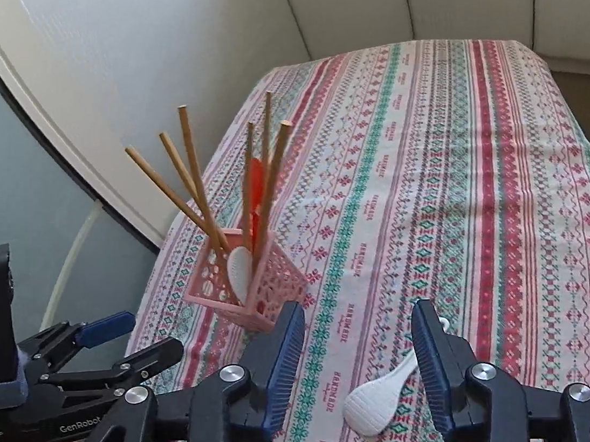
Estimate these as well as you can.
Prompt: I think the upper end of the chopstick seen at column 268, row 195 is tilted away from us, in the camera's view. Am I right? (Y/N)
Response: N

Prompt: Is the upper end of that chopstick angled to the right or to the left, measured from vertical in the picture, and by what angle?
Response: Right by 12°

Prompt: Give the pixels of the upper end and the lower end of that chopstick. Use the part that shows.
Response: column 286, row 120 and column 255, row 271

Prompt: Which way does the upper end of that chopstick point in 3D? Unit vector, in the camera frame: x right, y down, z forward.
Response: [0.21, -0.76, -0.62]

